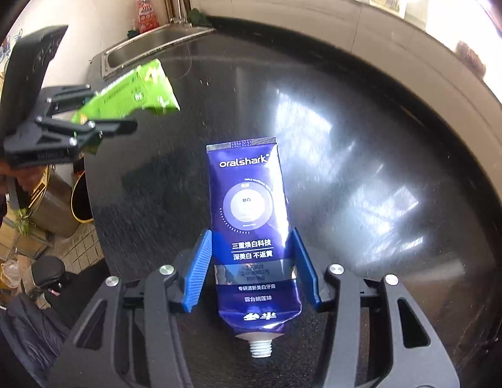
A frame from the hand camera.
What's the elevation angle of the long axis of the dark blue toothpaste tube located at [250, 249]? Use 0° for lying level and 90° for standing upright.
9°
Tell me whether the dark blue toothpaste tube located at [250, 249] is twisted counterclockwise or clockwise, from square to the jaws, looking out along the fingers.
CCW
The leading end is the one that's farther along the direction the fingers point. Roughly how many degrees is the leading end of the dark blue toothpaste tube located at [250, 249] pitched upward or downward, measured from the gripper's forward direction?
54° up
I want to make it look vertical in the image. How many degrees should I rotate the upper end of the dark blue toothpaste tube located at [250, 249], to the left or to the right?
Turn it 7° right
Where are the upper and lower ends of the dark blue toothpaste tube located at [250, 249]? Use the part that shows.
[238, 140] and [265, 356]
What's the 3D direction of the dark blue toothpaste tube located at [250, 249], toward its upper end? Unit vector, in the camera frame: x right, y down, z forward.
x=-0.12, y=-0.94, z=0.32
